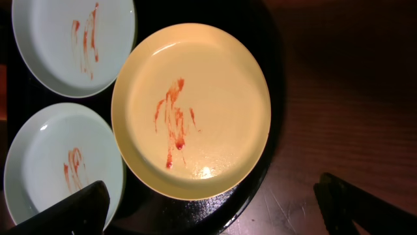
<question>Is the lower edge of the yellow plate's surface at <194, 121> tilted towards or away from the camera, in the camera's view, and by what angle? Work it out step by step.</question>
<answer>Normal (right, down, forward): x=-0.32, y=0.04, z=-0.95
Result: 3 degrees away from the camera</answer>
